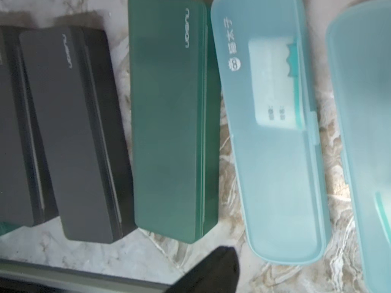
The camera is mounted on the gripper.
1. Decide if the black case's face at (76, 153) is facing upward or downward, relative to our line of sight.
Down.
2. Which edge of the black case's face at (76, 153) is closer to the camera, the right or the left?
Right.
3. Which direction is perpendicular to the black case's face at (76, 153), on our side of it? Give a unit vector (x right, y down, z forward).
x=-0.69, y=0.24, z=-0.68
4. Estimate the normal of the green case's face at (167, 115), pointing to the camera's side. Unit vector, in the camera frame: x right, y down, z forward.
x=-0.69, y=0.23, z=-0.69
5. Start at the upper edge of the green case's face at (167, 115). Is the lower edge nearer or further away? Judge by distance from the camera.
Further away.
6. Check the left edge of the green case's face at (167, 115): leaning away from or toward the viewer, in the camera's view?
Away.
